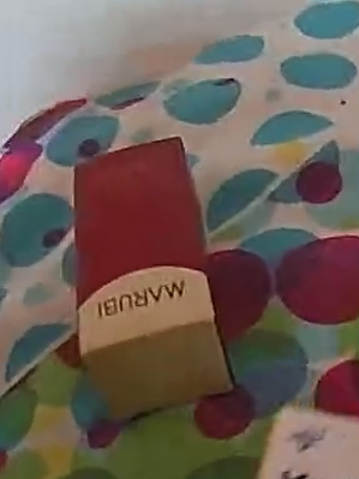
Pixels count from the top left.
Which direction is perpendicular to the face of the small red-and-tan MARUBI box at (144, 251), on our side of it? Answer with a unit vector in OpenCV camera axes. [-0.21, -0.69, -0.69]
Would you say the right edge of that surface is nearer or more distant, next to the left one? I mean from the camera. nearer
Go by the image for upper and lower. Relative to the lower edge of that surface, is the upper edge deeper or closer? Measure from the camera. deeper
